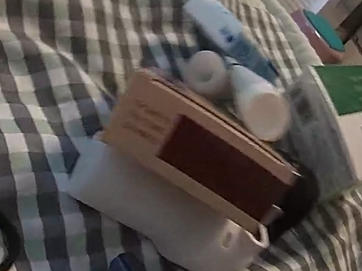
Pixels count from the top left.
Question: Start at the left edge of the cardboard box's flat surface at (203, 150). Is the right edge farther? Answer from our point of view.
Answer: yes

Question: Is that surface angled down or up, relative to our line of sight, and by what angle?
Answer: down by 17°

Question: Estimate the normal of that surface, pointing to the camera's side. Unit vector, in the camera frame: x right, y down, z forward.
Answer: [0.09, 0.25, -0.97]

